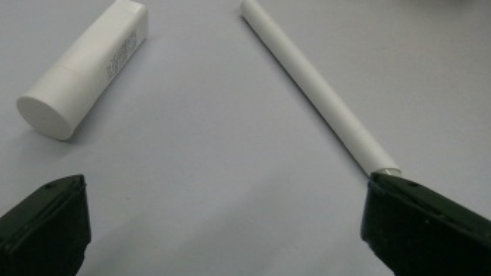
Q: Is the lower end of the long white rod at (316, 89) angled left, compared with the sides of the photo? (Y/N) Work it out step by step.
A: Ends: lower (390, 180); upper (244, 0)
Result: N
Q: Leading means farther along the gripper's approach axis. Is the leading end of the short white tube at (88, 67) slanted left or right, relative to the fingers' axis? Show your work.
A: Ends: upper (142, 4); lower (36, 130)
Axis, lower to upper (right, down, forward): x=0.21, y=-0.72, z=0.66
Fingers: x=-0.16, y=-0.21, z=0.97
Result: right
